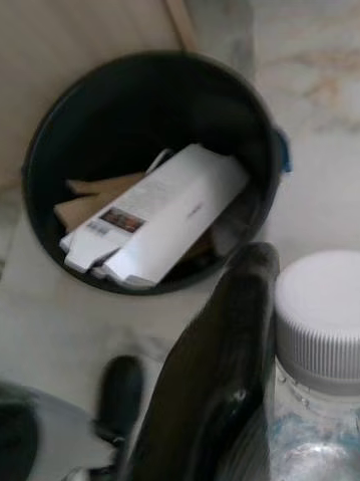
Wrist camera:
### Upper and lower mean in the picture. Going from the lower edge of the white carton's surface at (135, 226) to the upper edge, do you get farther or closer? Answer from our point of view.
Farther.

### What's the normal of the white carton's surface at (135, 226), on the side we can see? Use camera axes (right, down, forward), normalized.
(0.17, -0.60, -0.78)

